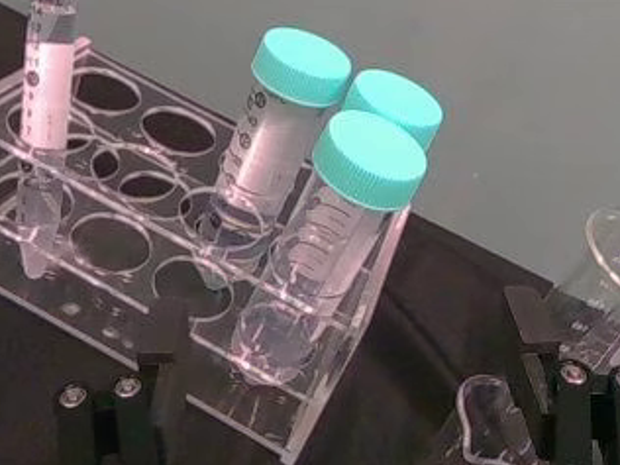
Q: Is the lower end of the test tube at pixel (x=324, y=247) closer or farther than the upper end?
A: Farther.
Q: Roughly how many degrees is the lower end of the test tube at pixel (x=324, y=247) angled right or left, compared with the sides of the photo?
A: Left by 29 deg.
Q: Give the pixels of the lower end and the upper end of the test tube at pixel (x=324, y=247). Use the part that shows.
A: (x=250, y=379) and (x=393, y=124)
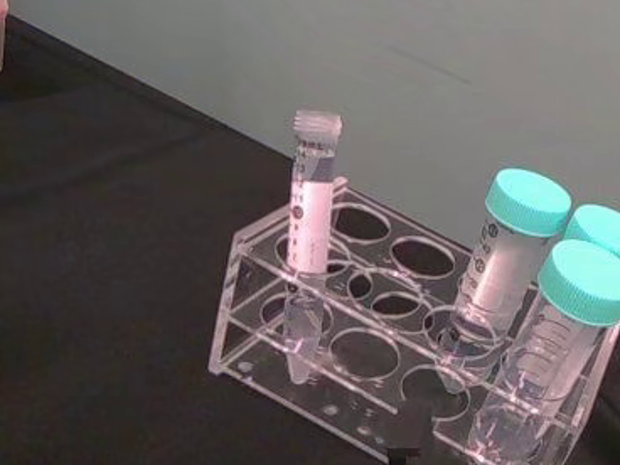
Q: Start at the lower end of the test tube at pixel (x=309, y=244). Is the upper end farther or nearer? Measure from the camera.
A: Nearer.
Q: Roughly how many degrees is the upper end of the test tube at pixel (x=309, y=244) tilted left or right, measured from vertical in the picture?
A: Right by 4 deg.
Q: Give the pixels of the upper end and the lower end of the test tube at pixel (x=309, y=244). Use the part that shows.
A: (x=317, y=111) and (x=300, y=383)
